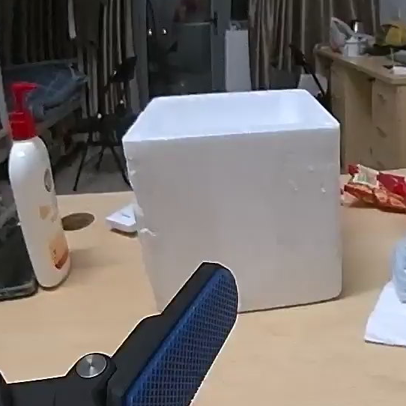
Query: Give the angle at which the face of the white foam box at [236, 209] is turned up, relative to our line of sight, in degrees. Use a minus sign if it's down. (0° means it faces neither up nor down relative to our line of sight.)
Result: -23
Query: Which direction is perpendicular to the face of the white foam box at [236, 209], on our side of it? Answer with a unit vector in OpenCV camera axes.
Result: (-0.04, 0.39, -0.92)
